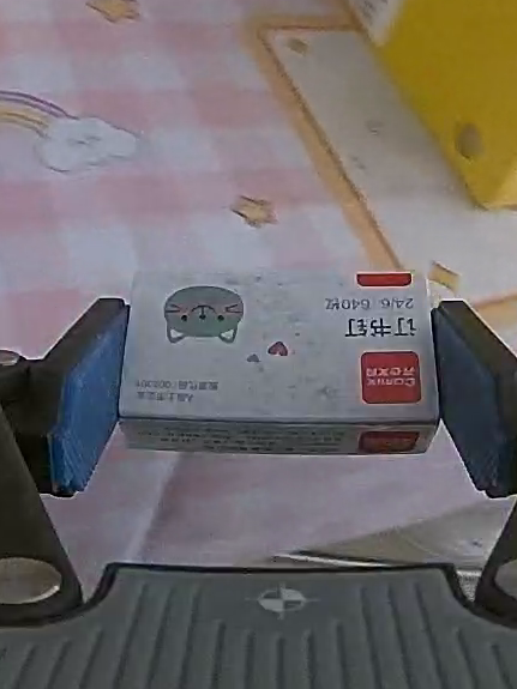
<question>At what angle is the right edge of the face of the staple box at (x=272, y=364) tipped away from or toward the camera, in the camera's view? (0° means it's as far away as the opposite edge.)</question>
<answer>toward the camera by 1 degree</answer>
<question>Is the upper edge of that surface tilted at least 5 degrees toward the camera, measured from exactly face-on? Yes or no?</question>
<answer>no</answer>
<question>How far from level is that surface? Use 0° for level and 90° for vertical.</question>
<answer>19 degrees</answer>
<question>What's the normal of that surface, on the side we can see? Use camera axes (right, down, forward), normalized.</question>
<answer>[-0.03, -0.51, -0.86]</answer>
